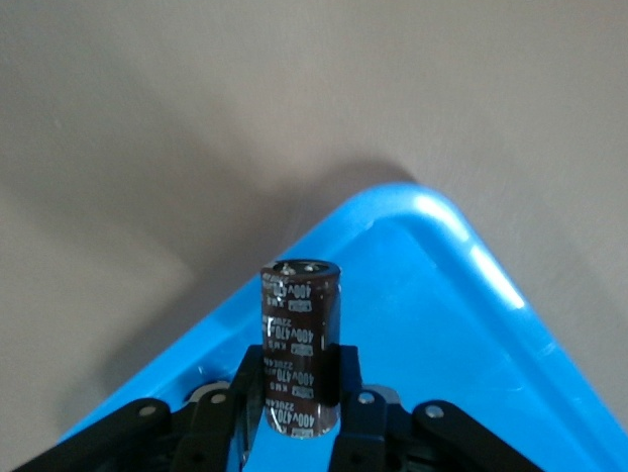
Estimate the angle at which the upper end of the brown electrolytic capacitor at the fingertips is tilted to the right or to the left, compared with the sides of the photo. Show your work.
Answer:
Ends: upper 304,259; lower 299,438
Result: 2° to the right.
